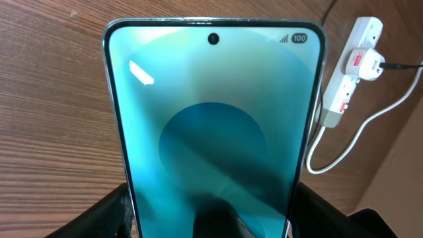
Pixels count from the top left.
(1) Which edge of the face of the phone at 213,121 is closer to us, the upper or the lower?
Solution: Upper.
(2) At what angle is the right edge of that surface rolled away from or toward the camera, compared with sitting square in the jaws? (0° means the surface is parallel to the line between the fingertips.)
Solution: Toward by 1 deg.
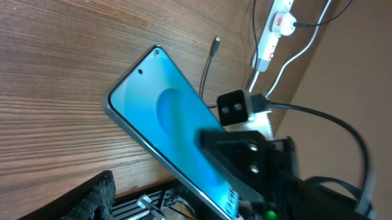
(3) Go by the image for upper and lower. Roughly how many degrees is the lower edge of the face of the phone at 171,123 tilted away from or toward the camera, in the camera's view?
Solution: Toward by 10 deg.
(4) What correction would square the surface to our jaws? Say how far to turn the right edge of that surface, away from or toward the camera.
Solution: Turn it toward the camera by 49 deg.
